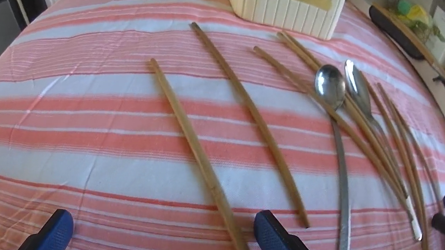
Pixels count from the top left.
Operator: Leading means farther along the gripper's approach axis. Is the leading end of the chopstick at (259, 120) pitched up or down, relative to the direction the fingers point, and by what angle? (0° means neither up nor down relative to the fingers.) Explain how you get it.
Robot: Ends: upper (192, 22); lower (307, 228)
Axis, lower to upper (right, down, forward): x=-0.36, y=-0.77, z=0.52
Fingers: x=-0.28, y=-0.15, z=0.95
Result: 43 deg up
